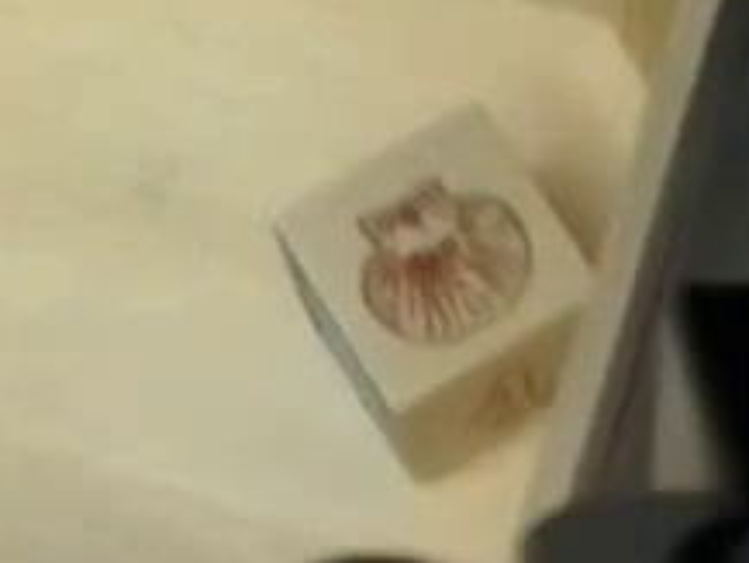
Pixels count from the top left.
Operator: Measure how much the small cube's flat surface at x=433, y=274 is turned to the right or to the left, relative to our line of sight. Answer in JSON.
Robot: {"direction": "left", "degrees": 6}
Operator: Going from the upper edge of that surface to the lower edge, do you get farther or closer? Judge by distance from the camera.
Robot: closer
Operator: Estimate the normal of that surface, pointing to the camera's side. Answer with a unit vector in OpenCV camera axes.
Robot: [-0.12, -0.32, -0.94]
